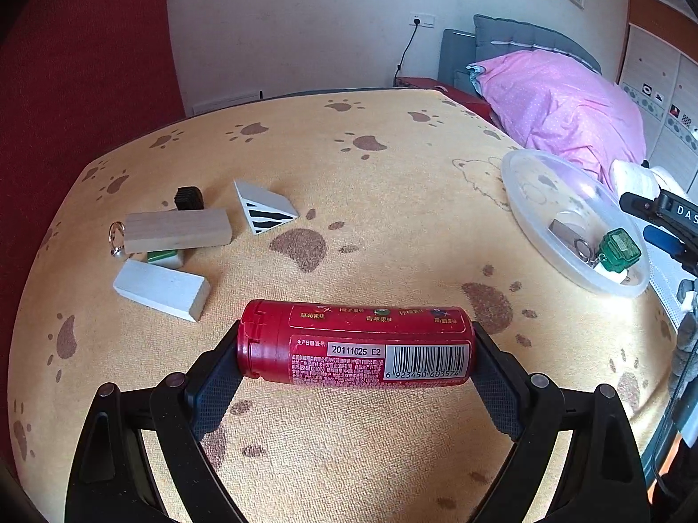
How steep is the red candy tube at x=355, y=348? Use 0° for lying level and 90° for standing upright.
0°
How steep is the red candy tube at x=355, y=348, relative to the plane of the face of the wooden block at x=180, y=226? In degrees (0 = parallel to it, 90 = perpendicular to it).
25°
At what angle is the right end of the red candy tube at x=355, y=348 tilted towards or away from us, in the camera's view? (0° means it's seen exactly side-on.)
away by 2°
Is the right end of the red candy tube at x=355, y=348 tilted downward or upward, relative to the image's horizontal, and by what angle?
down by 3°
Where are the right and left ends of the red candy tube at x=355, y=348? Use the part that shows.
x=474, y=348 and x=237, y=336
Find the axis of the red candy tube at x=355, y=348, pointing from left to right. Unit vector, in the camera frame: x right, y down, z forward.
x=1.00, y=0.06, z=-0.01
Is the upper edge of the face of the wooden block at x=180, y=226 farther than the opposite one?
yes
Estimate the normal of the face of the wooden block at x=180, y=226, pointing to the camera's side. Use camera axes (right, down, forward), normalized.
x=0.45, y=-0.63, z=-0.63
